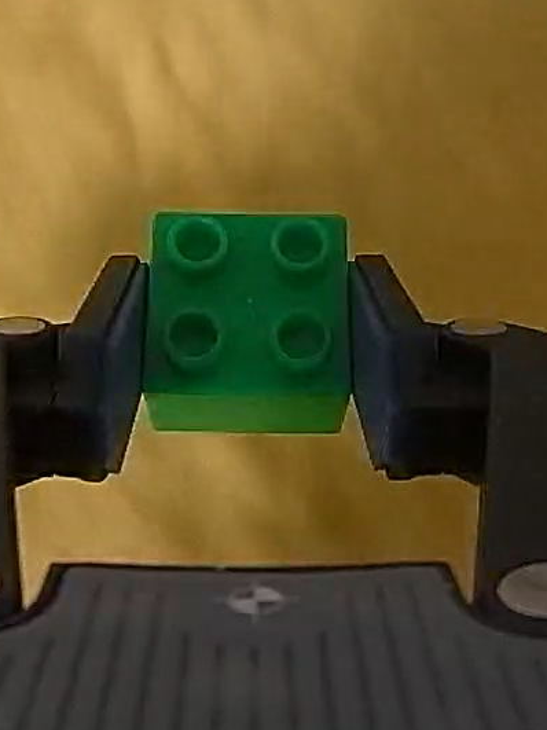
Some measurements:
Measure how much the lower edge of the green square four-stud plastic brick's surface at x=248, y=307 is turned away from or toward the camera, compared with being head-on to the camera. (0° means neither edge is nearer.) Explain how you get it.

Normal (right, down, forward): (0.03, -0.30, -0.95)
Result: 21 degrees toward

